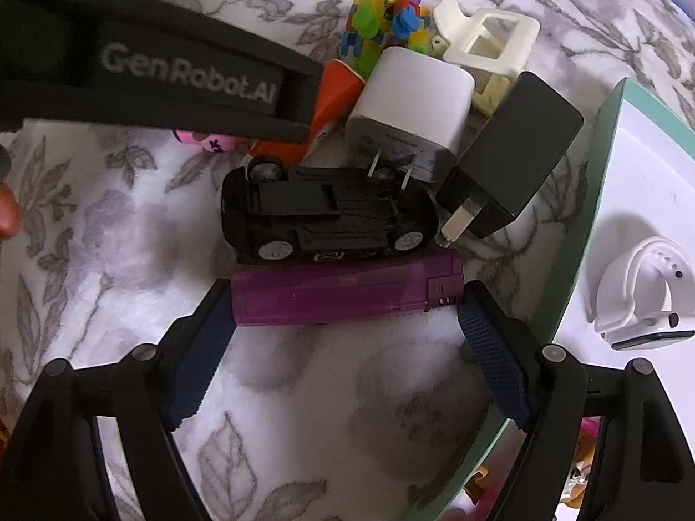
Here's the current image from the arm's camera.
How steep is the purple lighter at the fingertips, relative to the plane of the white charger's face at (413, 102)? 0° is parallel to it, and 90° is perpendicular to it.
0 deg
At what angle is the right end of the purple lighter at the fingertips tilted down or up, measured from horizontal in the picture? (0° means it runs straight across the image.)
5 deg up
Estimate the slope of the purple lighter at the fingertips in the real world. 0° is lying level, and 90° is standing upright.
3 deg
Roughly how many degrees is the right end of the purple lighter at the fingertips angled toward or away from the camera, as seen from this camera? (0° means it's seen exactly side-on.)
1 deg away
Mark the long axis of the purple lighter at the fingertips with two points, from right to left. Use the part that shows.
(463, 277) and (231, 299)
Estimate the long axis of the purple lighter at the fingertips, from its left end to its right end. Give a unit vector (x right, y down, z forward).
x=1.00, y=-0.09, z=0.02
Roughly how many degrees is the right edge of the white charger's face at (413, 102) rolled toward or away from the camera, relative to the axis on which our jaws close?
1 deg toward
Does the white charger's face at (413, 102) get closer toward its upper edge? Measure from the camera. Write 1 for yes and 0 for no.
0
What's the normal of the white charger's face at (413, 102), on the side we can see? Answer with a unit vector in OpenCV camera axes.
x=-0.01, y=-0.22, z=-0.98
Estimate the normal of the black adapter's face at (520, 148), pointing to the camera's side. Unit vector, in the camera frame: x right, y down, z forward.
x=-0.10, y=-0.05, z=-0.99
